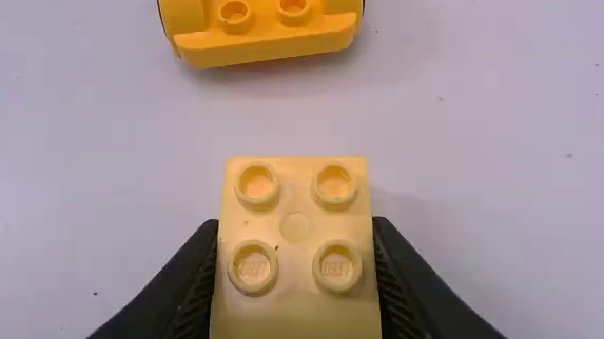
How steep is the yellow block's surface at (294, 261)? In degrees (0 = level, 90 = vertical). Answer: 1 deg.
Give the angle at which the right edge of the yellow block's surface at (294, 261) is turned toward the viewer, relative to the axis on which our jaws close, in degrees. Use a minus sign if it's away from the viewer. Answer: 1
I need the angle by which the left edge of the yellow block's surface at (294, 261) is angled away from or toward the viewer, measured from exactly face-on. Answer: 2 deg away.
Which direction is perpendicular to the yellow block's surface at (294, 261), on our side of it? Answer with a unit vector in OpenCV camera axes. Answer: (-0.02, -0.33, -0.94)
